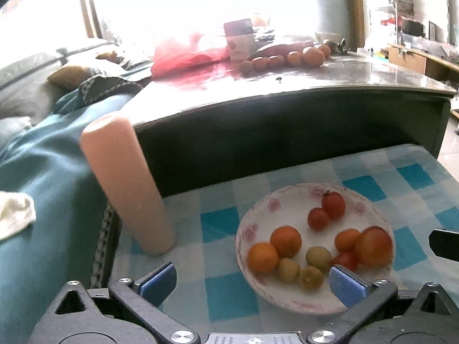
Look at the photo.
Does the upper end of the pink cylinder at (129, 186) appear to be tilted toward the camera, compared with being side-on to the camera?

yes

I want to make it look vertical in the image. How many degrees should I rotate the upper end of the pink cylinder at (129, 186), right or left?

turn it 25° right

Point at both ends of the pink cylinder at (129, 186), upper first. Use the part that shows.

(101, 116) and (164, 253)

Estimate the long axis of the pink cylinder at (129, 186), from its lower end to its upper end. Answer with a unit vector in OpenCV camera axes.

[-0.15, -0.83, -0.54]

